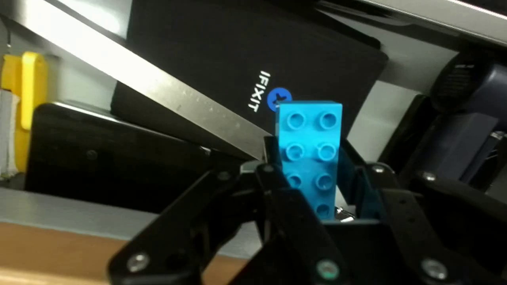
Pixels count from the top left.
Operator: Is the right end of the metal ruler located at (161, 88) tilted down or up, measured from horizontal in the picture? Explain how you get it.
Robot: Ends: right (266, 148); left (18, 5)
Result: down
